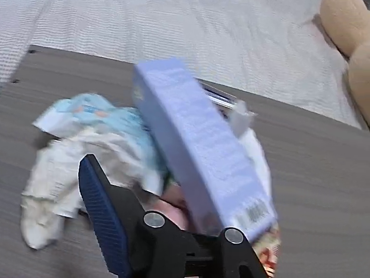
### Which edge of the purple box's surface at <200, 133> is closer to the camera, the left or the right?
Left

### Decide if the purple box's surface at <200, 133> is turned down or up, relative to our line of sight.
Up

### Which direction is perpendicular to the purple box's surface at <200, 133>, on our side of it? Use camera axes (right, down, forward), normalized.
(0.36, -0.53, -0.77)

